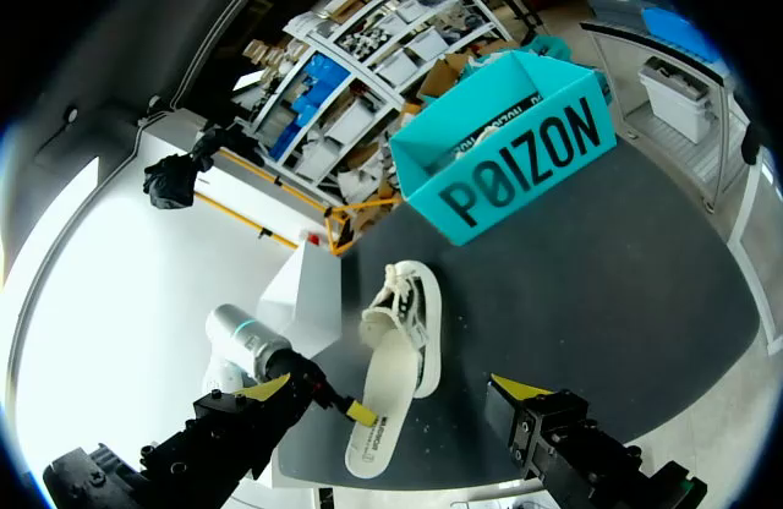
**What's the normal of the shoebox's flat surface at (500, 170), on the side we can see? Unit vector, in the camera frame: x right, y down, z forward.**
[0.06, 0.71, -0.70]

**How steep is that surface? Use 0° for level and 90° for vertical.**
89°

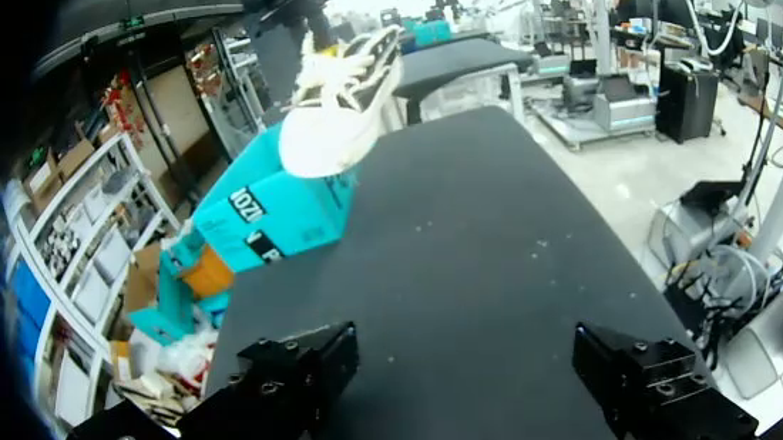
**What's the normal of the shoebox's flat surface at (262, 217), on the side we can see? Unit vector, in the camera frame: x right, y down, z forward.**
[0.01, 0.61, -0.79]

